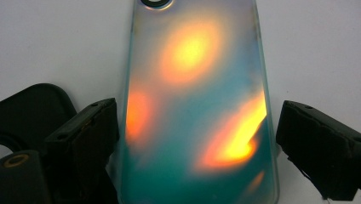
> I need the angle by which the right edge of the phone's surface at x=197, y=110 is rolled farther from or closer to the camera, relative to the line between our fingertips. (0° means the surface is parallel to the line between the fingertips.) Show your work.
Normal (right, down, forward): (0.02, -0.28, -0.96)
Line between the fingertips: (1.00, 0.01, 0.00)
Result: Farther from the camera by 1 deg
